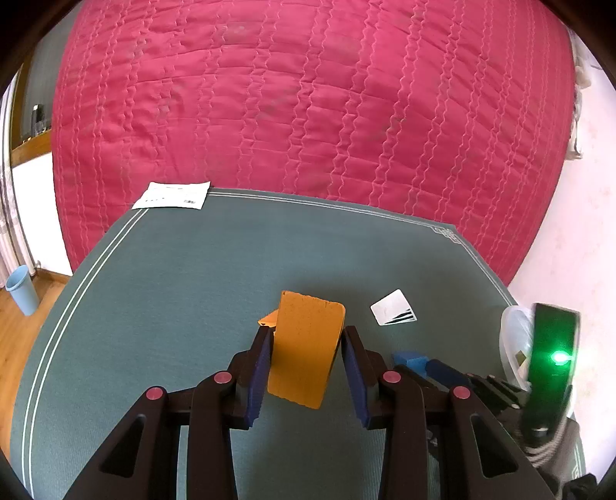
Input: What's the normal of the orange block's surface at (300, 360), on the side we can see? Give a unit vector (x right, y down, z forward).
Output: [-0.27, 0.04, -0.96]
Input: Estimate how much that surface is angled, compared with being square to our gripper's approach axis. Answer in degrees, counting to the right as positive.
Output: -16
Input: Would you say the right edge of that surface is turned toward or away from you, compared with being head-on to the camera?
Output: toward me
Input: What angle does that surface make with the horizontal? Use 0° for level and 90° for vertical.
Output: 63 deg
